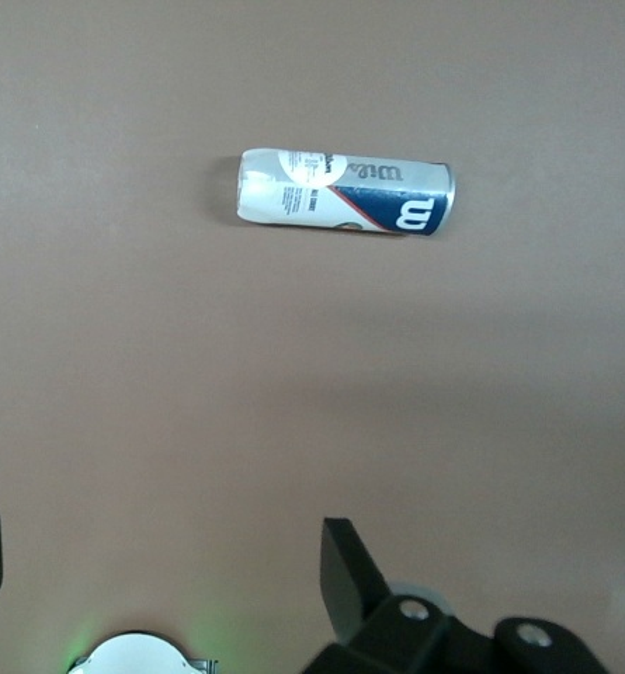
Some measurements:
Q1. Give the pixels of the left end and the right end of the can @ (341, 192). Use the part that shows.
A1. (238, 183) and (452, 202)

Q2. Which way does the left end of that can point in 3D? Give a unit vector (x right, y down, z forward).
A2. x=-0.97, y=-0.08, z=-0.21

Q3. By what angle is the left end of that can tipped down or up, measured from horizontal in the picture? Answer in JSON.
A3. {"direction": "up", "degrees": 5}

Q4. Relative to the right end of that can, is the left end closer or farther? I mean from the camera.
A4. Closer

